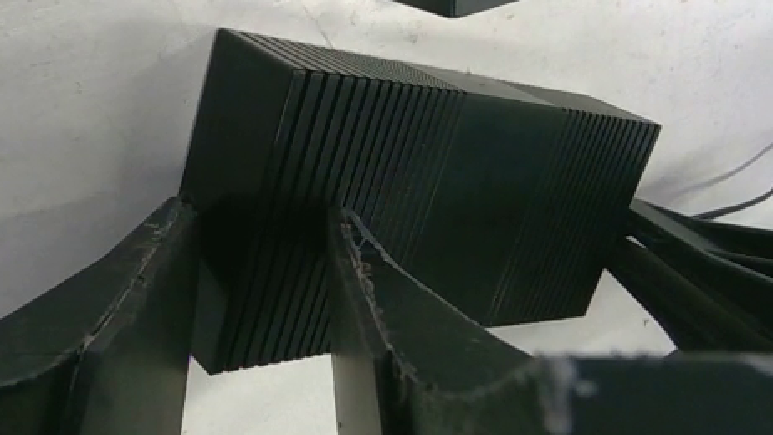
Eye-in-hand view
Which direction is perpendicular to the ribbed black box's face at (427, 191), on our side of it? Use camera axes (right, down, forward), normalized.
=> x=0.64, y=0.41, z=-0.65
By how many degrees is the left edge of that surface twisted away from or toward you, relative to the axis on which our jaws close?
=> Toward by 34°
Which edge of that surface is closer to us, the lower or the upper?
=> Upper
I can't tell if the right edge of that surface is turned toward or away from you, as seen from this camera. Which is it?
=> Away
